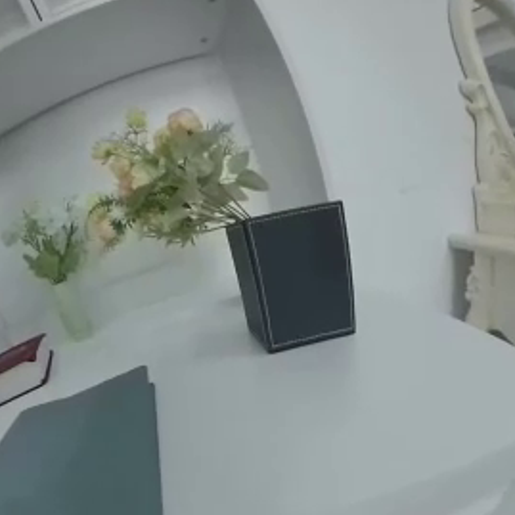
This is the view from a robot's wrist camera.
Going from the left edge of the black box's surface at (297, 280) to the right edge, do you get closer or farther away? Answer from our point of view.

Farther away

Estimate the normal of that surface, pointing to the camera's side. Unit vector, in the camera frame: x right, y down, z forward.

[0.26, 0.05, -0.96]

